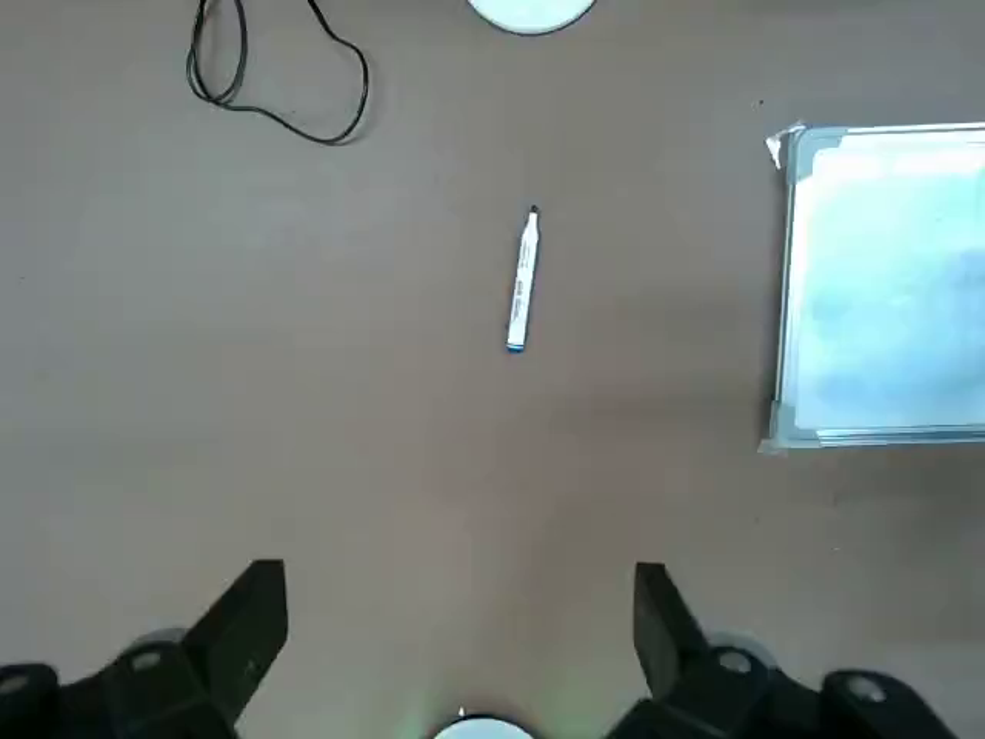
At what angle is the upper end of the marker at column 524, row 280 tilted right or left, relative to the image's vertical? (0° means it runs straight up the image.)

Right by 8 deg

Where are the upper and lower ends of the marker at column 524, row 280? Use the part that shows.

column 534, row 206 and column 514, row 352

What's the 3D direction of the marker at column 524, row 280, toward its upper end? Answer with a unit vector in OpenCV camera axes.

[0.13, -0.98, -0.14]

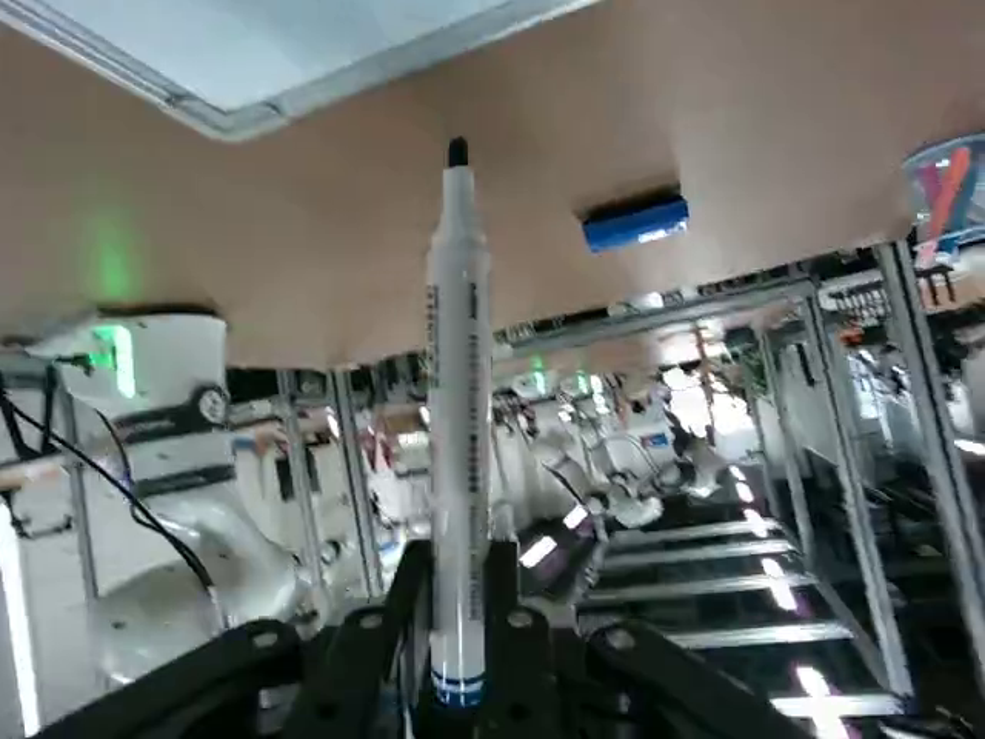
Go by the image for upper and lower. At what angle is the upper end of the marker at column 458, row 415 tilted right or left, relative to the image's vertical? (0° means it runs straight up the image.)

0 deg

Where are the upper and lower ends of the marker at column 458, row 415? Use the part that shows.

column 457, row 139 and column 459, row 706

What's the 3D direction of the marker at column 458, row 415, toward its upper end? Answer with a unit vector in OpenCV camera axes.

[0.00, -1.00, -0.06]

